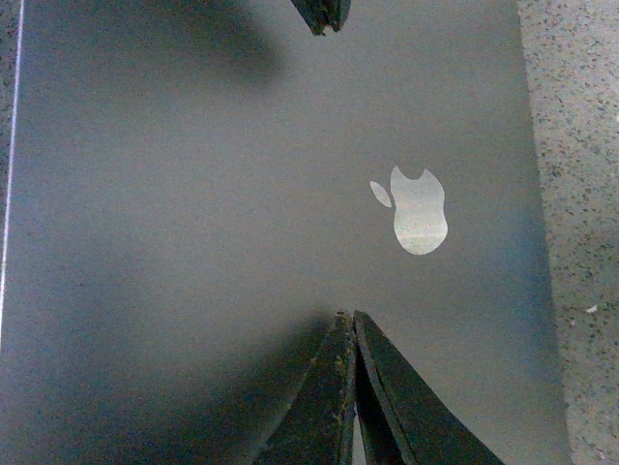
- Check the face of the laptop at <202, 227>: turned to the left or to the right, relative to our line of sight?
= To the right
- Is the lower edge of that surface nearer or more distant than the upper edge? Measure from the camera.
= Nearer
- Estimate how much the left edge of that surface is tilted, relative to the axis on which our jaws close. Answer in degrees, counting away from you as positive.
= -36
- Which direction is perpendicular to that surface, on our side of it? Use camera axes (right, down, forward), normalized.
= x=0.60, y=-0.14, z=-0.79
